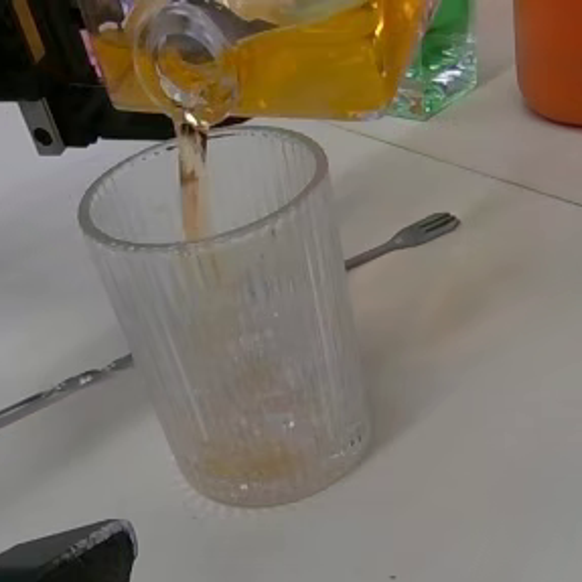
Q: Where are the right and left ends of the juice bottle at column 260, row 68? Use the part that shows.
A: column 427, row 70 and column 89, row 68
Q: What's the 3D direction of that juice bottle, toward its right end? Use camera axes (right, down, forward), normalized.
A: (1.00, -0.01, -0.01)
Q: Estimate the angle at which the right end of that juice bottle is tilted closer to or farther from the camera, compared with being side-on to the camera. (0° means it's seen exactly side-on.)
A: Closer to the camera by 2°.
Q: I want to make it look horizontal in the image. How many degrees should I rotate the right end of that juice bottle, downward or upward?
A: 0°.
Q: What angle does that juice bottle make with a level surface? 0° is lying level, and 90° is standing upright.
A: 9°.
